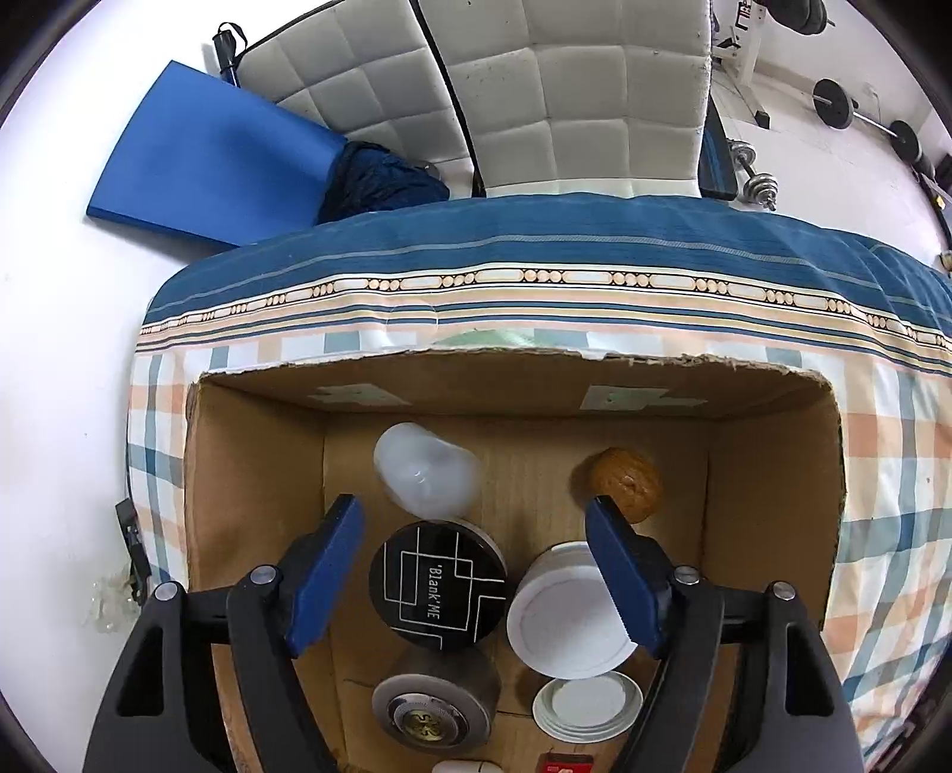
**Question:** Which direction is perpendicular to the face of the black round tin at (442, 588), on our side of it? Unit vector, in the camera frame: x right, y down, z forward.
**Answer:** (-0.13, -0.15, -0.98)

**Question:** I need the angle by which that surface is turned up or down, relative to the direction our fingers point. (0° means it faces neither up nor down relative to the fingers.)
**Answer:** 21° up

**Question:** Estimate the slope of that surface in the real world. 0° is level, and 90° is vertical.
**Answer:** 7°

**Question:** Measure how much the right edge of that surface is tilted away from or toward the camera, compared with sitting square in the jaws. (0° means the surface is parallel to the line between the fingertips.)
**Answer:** 8° toward the camera

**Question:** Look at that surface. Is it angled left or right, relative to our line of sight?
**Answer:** Left

